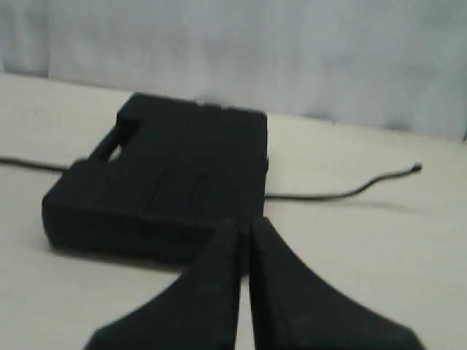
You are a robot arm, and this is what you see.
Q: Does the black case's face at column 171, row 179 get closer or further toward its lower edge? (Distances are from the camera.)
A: closer
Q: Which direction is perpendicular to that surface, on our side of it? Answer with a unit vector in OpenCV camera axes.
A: (0.11, -0.82, -0.57)
